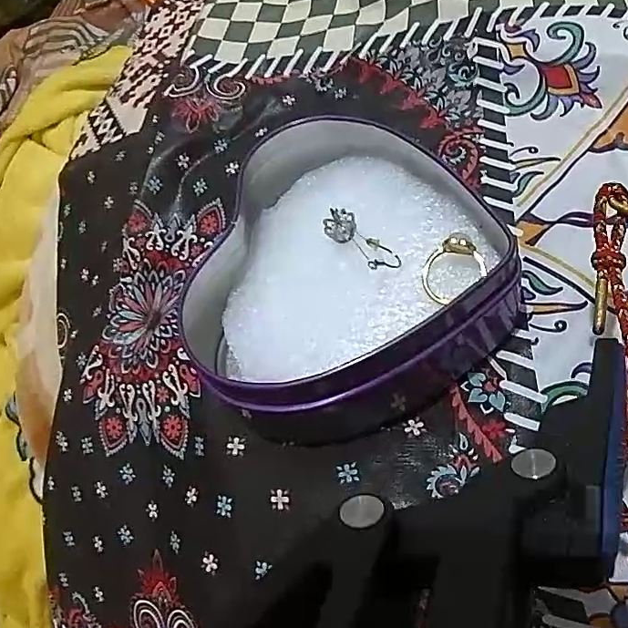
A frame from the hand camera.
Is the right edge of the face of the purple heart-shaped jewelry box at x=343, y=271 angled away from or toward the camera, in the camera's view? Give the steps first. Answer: Normal (right, down, forward): x=-0.37, y=-0.51, z=-0.77
Result: toward
